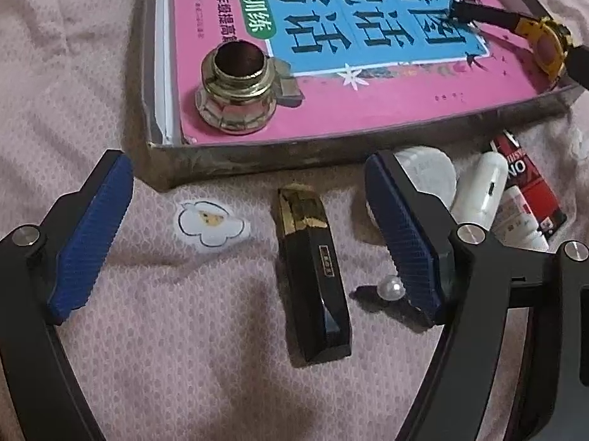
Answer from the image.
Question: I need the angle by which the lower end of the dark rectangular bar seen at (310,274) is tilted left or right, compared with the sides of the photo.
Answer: right by 10°

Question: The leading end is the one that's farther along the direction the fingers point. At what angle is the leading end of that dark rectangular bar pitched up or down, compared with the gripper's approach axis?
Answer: up by 26°

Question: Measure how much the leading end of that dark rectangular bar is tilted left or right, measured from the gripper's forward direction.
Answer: left by 6°

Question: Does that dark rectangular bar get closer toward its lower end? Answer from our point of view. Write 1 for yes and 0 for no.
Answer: 1

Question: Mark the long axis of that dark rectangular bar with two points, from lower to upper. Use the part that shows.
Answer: (325,363) and (294,183)

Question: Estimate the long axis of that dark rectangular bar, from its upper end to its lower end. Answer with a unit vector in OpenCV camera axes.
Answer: (0.16, 0.91, -0.39)

